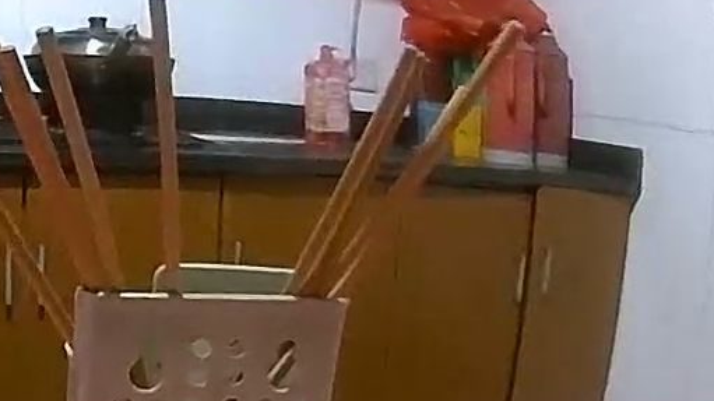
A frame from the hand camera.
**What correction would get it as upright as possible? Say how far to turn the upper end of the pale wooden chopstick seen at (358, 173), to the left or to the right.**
turn it 24° left

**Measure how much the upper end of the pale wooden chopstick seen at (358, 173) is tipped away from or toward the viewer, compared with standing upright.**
1° away

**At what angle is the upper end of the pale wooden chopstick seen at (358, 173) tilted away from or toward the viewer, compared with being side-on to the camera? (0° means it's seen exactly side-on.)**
3° toward

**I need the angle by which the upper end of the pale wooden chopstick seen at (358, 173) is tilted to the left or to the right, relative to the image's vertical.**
27° right

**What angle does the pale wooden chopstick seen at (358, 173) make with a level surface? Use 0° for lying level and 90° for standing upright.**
66°

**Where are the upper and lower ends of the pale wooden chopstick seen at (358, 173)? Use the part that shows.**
(418, 50) and (293, 294)

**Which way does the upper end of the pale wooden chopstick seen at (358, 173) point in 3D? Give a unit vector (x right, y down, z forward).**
x=0.49, y=-0.87, z=-0.07

